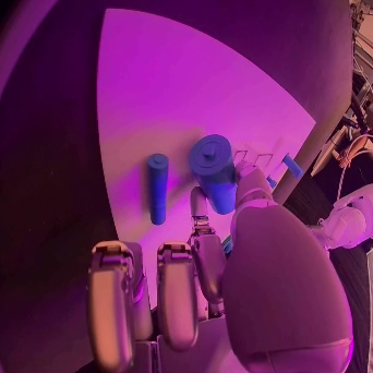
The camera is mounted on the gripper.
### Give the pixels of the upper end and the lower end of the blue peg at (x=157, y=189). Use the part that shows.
(x=158, y=154) and (x=158, y=225)

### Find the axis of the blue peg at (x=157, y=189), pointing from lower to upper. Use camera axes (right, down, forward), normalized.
x=0.14, y=-0.77, z=-0.63

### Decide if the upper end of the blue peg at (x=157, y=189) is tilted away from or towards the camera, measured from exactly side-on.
towards

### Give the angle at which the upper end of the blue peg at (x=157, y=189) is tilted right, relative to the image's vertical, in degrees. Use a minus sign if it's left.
1

